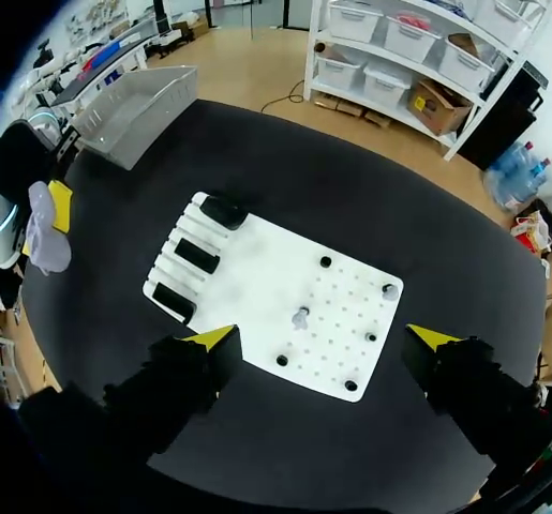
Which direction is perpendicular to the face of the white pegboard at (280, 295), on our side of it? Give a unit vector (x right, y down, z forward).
x=-0.08, y=-0.29, z=-0.96
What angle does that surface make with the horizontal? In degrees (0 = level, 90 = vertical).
0 degrees
